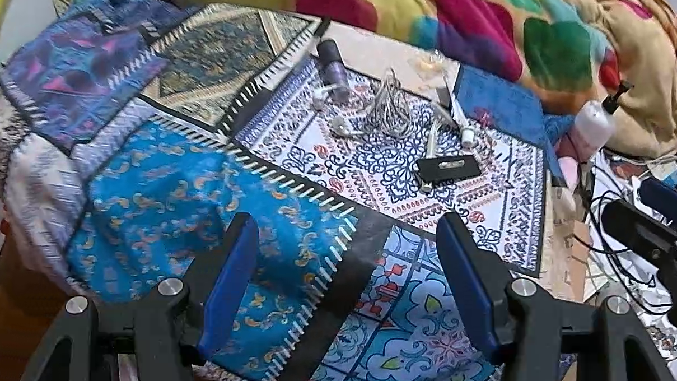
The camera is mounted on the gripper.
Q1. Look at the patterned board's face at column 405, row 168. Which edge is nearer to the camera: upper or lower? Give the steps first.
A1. Normal (right, down, forward): [0.11, -0.51, -0.85]
Result: lower

